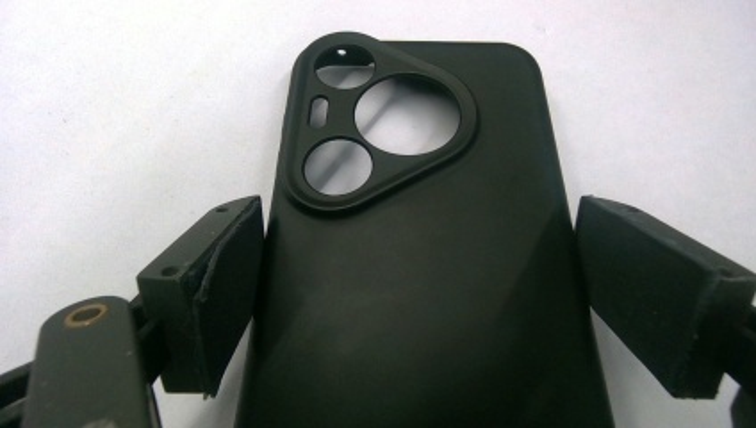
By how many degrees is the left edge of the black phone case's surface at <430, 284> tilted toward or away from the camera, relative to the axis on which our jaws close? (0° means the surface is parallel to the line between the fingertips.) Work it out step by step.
Normal (right, down, forward): [0.00, -0.42, -0.91]
Line between the fingertips: [1.00, 0.00, 0.00]
Result: 0°.
